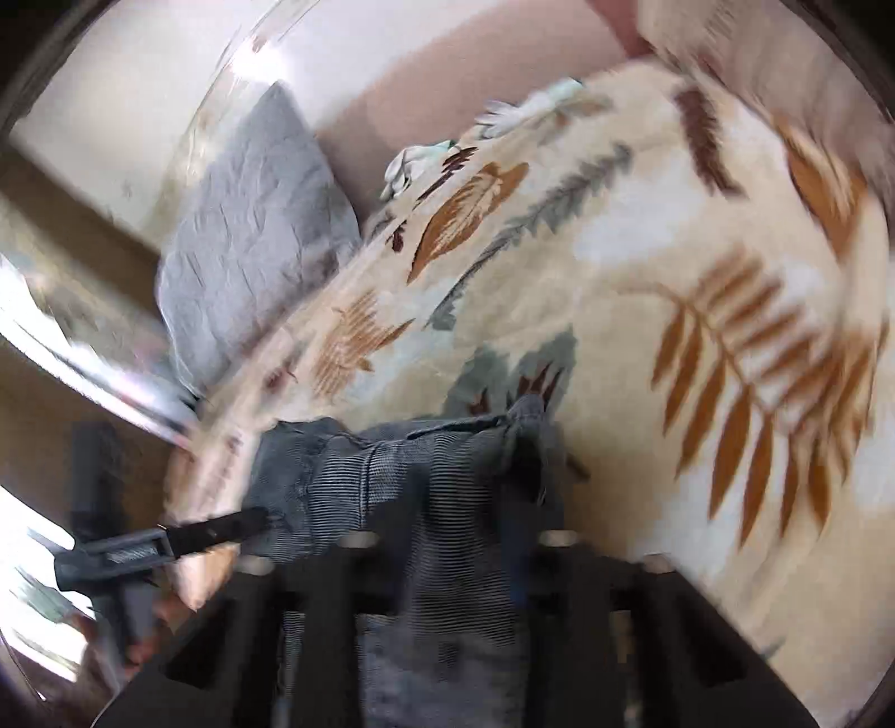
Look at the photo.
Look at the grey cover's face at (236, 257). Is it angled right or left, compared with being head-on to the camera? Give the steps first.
Normal (right, down, forward): [-0.30, 0.30, -0.91]
Result: left
